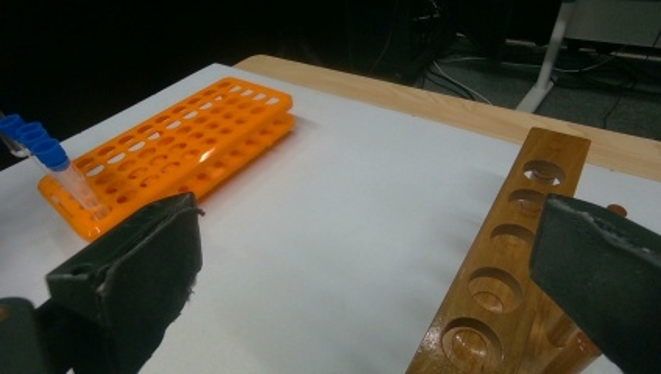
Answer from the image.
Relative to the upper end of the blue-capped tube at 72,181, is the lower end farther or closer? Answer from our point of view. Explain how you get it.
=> Ends: lower 102,217; upper 39,141
Axis, upper to lower (right, down, forward): [0.01, 0.68, 0.74]
Result: farther
